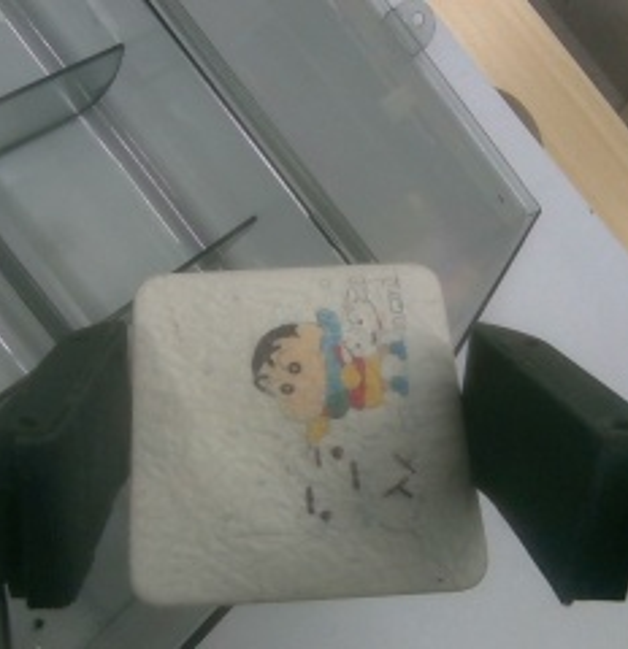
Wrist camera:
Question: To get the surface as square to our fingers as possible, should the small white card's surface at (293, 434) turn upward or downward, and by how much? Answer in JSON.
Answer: {"turn": "down", "degrees": 36}

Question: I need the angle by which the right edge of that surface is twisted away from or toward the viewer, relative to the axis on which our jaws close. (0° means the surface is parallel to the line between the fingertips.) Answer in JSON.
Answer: {"direction": "none", "degrees": 0}

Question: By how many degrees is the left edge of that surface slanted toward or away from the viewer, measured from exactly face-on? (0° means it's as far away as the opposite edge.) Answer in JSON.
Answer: {"direction": "toward", "degrees": 5}

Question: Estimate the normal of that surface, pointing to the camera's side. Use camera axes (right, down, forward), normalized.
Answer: x=0.12, y=-0.30, z=-0.95

